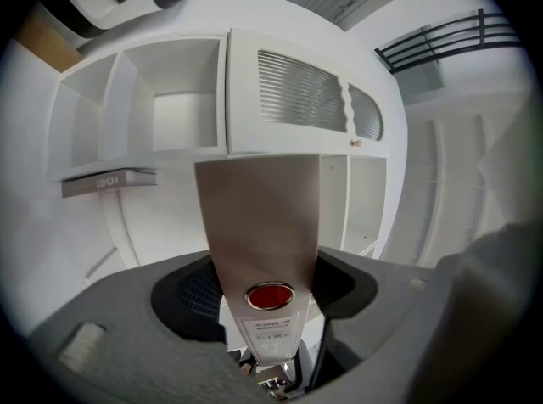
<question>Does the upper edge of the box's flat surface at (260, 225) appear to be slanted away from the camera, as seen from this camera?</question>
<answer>No</answer>
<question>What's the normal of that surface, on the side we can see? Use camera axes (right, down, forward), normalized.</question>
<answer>[0.09, 0.25, -0.96]</answer>
